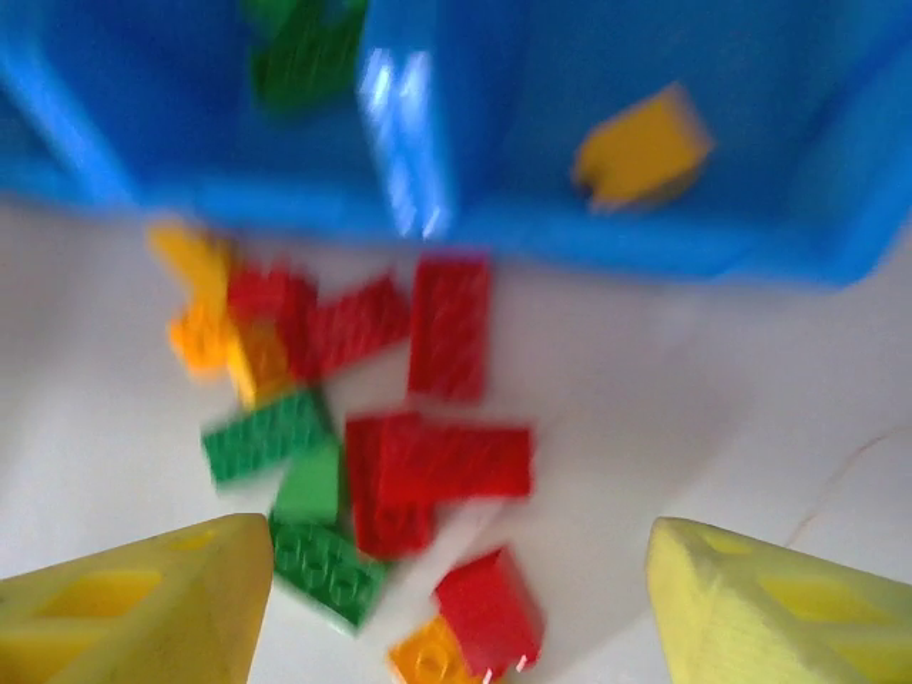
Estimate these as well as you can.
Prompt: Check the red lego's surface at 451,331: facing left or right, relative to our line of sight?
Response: Left.

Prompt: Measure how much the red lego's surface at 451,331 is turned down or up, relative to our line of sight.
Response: Up by 7°.

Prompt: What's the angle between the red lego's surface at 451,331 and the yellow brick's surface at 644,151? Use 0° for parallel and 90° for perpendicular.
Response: 4°.

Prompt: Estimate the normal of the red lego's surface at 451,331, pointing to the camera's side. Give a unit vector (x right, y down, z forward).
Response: [-0.23, -0.09, -0.97]

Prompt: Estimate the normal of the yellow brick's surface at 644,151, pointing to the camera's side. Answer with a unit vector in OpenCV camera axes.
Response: [-0.28, -0.06, -0.96]

